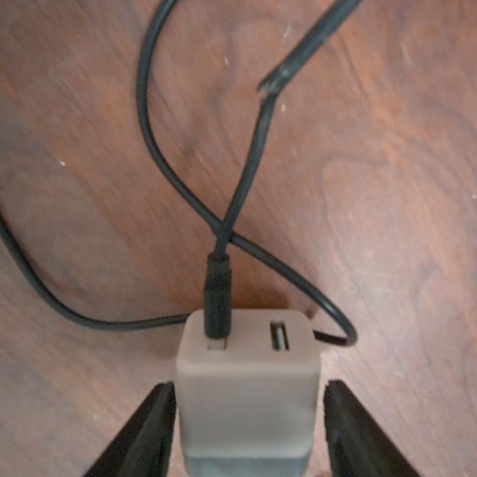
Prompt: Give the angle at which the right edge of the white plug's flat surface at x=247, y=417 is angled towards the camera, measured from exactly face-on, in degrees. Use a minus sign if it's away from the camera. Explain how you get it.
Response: Normal (right, down, forward): x=-0.03, y=0.26, z=-0.96
Result: 0

